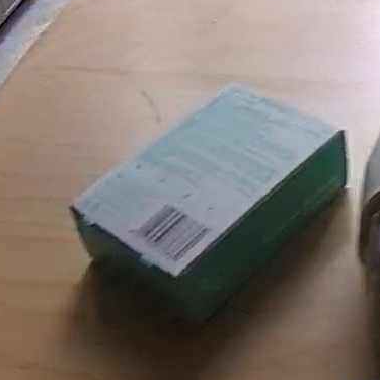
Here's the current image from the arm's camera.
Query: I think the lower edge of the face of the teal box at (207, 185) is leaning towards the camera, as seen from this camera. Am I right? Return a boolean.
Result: True
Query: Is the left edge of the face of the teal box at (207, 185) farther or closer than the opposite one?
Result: Farther.
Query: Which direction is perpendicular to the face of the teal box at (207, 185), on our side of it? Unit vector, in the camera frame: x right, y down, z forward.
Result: [-0.21, -0.74, -0.64]
